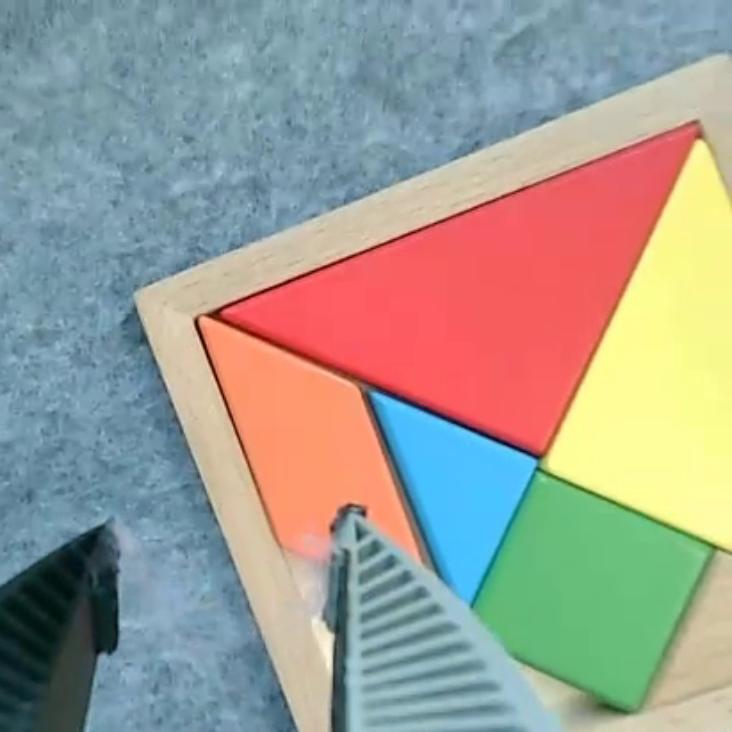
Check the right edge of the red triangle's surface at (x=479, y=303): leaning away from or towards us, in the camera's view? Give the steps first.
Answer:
Normal (right, down, forward): [0.11, -0.05, -0.99]
Result: away
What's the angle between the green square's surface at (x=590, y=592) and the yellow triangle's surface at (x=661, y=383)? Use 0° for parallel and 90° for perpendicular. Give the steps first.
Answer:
Normal (right, down, forward): [0.14, -0.07, -0.99]
Other normal: [0.10, -0.06, -0.99]
Result: 2°
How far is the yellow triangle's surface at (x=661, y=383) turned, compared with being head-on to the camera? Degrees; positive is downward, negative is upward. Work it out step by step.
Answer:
Normal (right, down, forward): [0.10, -0.06, -0.99]
Result: -2
